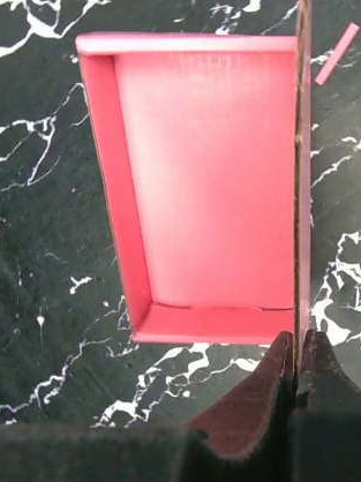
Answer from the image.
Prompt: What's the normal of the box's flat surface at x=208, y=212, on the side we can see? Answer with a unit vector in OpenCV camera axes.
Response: x=-0.19, y=0.45, z=-0.87

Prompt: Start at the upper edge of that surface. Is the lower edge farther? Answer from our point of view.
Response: Yes

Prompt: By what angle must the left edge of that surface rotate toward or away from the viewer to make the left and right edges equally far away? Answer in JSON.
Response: {"turn": "toward", "degrees": 9}

